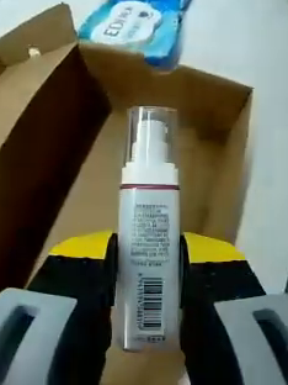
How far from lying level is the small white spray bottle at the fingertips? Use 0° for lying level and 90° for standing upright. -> 6°
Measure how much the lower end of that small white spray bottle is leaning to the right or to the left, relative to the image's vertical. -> 1° to the left
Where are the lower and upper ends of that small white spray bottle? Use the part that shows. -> (148, 351) and (150, 106)
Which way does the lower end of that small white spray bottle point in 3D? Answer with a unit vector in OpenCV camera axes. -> (-0.02, 0.98, -0.18)
